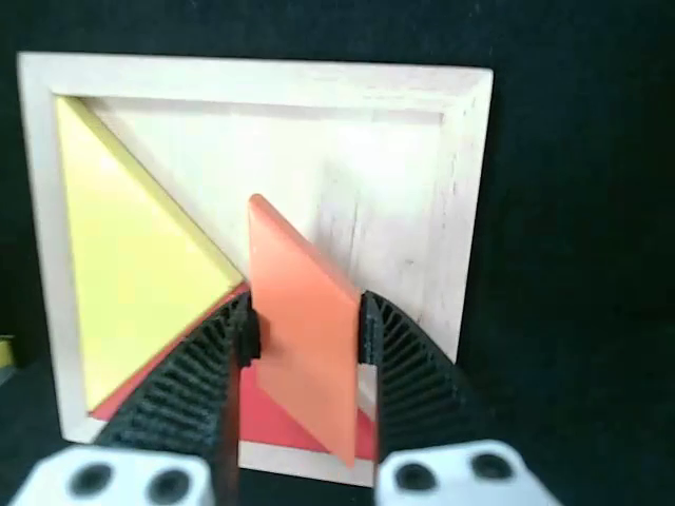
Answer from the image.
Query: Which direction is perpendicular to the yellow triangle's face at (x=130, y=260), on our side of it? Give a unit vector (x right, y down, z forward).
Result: x=-0.16, y=0.30, z=-0.94
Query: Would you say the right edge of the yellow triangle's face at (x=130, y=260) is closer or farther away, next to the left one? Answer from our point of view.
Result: Closer
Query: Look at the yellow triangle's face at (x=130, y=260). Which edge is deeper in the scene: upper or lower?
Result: The lower edge
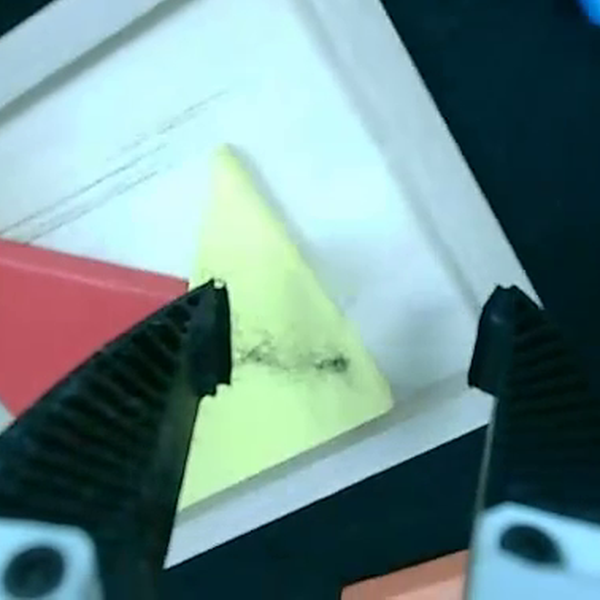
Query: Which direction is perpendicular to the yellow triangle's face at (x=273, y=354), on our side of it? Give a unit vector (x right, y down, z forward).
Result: x=0.04, y=0.50, z=-0.86
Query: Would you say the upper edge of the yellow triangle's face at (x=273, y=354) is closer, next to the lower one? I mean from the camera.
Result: Yep
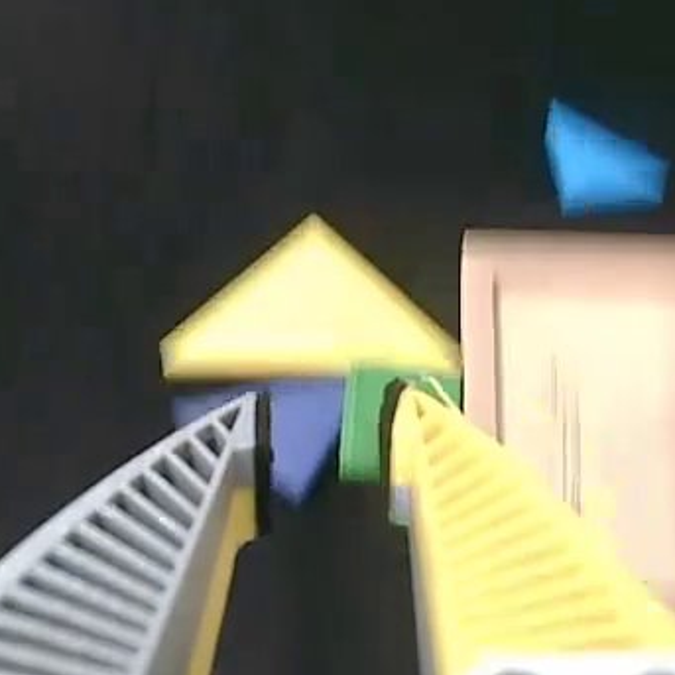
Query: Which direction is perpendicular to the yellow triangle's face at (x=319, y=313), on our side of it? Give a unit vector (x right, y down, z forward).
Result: x=-0.02, y=-0.28, z=-0.96
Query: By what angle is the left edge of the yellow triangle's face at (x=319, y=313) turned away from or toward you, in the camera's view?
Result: 2° away from me
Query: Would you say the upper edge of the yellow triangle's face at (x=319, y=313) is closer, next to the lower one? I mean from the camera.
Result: Nope
